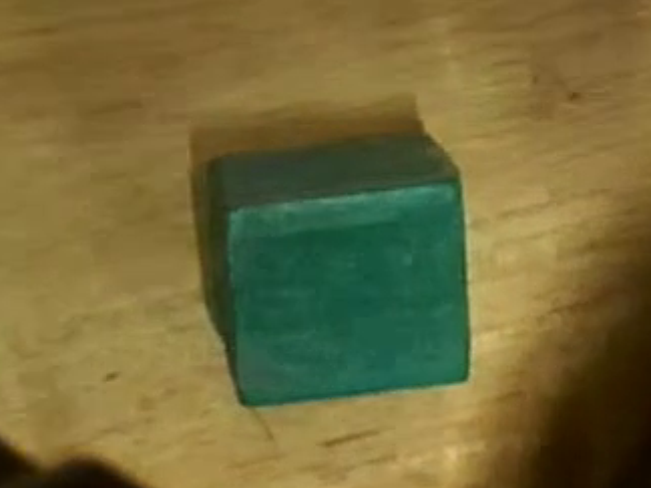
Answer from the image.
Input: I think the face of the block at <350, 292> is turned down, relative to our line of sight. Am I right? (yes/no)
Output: Yes.
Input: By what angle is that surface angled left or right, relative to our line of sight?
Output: Right by 7 deg.
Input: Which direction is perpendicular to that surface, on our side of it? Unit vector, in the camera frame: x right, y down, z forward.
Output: [0.09, 0.29, -0.95]
